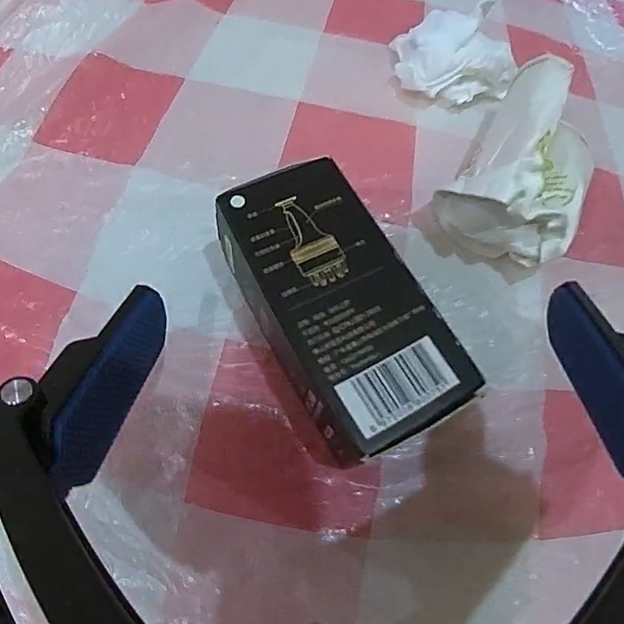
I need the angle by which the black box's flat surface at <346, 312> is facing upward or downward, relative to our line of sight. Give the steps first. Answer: Normal (right, down, forward): (0.06, -0.36, -0.93)
Result: 21 degrees up.
